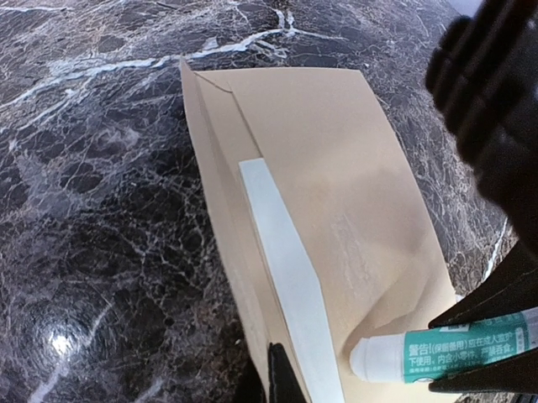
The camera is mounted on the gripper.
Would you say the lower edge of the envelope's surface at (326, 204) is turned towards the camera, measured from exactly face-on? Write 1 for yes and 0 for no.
1
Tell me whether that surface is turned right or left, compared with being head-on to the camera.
right
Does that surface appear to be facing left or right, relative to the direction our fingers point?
right
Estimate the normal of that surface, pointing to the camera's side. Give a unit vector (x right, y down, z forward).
[0.29, -0.32, -0.90]
